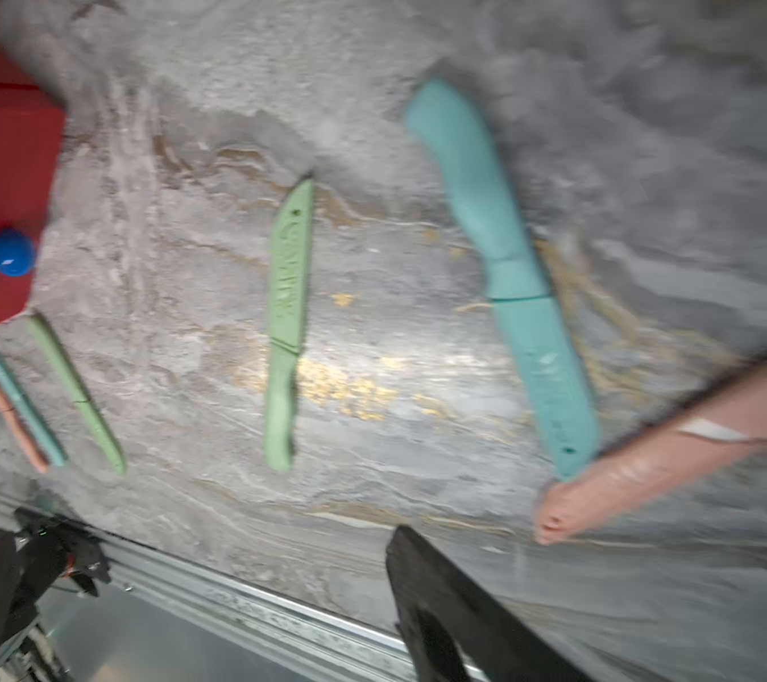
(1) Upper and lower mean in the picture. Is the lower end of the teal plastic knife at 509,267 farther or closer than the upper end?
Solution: farther
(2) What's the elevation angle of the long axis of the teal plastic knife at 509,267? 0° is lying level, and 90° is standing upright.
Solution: 2 degrees
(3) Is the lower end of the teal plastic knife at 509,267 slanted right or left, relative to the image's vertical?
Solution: right
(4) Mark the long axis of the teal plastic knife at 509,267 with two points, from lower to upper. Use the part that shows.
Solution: 592,477 and 434,77
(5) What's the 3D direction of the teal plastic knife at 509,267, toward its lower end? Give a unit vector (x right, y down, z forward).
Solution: (0.38, 0.85, 0.37)
